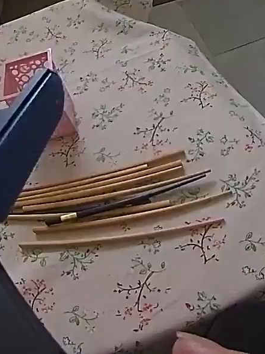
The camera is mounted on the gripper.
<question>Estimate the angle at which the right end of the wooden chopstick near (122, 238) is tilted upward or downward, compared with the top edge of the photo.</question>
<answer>7 deg up</answer>
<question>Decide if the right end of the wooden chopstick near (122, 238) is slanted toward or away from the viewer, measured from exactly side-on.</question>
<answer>toward</answer>
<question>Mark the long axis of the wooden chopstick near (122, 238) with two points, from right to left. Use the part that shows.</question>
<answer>(224, 219) and (19, 245)</answer>
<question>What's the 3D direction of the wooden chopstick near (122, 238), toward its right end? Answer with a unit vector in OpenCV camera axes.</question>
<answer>(0.97, -0.19, -0.15)</answer>
